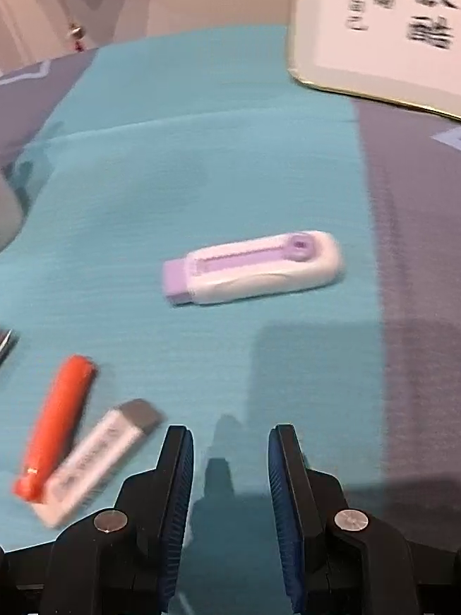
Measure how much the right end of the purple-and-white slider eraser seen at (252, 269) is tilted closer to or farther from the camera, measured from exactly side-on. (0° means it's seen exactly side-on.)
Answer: 2° closer
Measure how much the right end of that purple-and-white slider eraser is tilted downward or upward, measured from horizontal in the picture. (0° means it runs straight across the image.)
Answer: 11° up
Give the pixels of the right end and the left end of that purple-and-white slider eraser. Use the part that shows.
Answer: (342, 253) and (162, 286)
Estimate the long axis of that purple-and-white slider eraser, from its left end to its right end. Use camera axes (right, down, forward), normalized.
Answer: (0.98, -0.18, -0.11)
